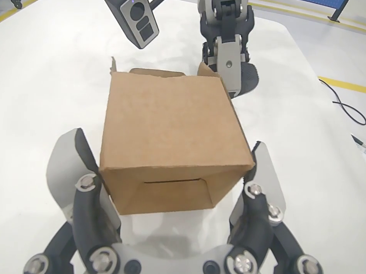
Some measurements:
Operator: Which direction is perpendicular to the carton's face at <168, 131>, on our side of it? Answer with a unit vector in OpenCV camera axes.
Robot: [0.09, -0.62, -0.78]
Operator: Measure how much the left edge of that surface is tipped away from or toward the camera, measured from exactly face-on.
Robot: Toward by 2 degrees
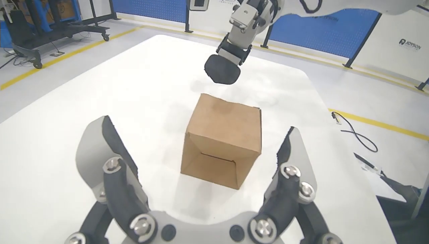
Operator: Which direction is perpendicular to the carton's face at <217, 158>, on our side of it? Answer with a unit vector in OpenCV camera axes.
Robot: [-0.16, 0.63, -0.76]
